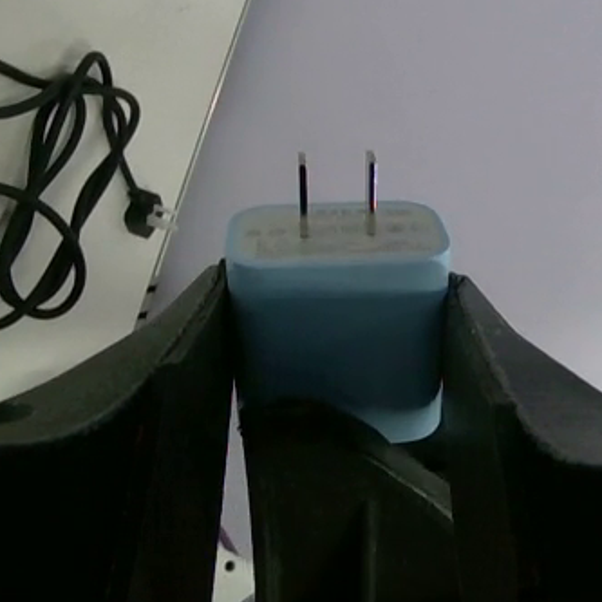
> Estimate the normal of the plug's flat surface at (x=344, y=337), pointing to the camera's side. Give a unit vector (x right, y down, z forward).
(-0.01, 0.57, -0.82)
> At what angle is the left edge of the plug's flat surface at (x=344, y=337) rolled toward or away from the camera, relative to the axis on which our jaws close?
toward the camera by 5 deg
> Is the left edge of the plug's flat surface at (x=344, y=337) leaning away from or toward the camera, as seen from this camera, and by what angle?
toward the camera by 3 deg
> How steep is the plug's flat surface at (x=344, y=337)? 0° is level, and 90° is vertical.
71 deg
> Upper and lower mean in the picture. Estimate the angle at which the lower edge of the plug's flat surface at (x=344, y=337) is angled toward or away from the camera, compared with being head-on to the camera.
away from the camera by 37 deg
